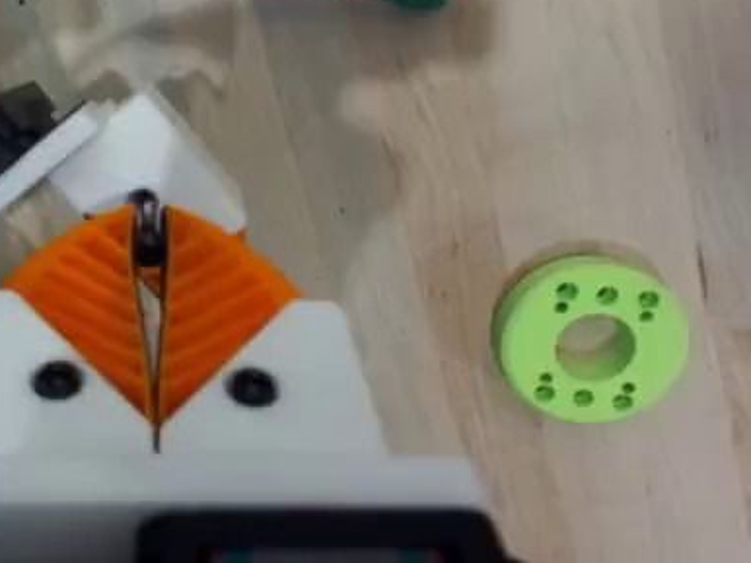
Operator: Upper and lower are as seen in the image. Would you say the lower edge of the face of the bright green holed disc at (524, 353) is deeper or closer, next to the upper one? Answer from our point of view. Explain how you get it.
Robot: Normal (right, down, forward): (0.16, 0.33, -0.93)
Result: deeper
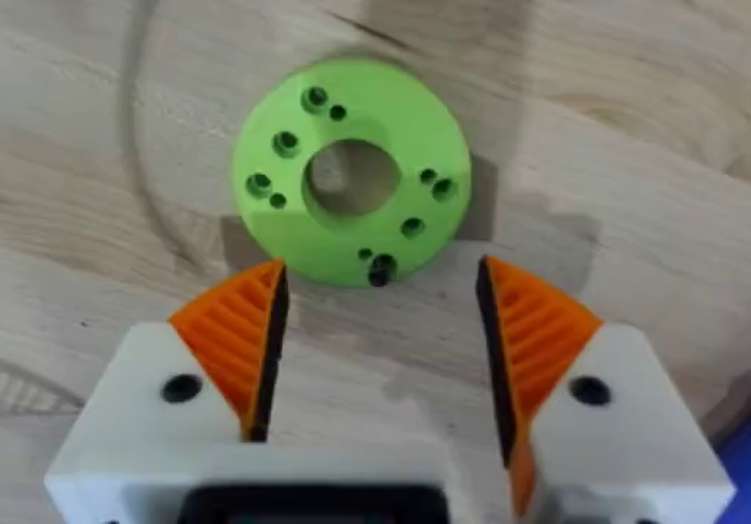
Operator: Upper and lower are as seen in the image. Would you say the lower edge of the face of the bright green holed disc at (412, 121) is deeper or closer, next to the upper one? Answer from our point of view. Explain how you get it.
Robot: Normal (right, down, forward): (0.04, 0.48, -0.88)
Result: deeper
